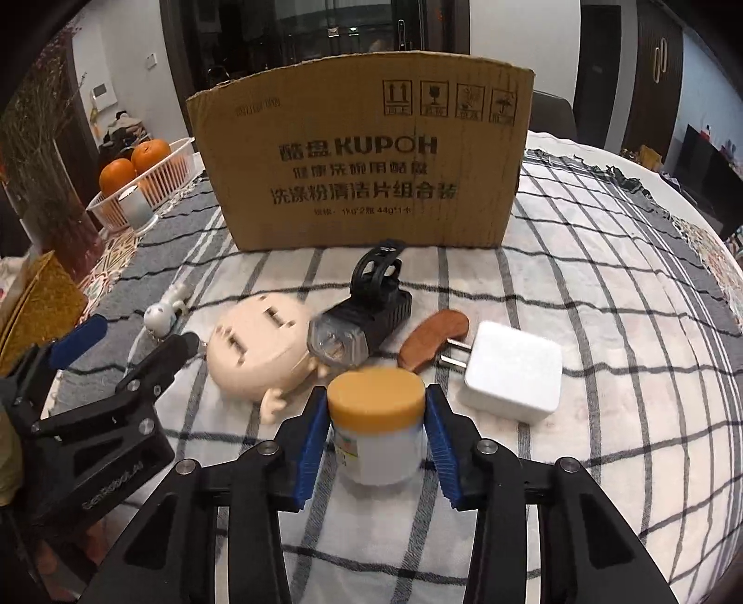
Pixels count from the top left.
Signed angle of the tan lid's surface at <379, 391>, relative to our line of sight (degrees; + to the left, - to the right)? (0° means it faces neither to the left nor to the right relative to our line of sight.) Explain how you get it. Normal (right, down, forward): x=-0.03, y=-0.91, z=-0.42
Result: 1
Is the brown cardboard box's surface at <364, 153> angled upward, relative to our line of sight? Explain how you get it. Normal (right, down, forward): x=-0.07, y=0.77, z=-0.63
Result: No
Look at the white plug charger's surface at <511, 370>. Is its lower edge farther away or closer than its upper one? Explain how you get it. Normal (right, down, forward): x=-0.07, y=-0.64, z=-0.77
Result: Closer
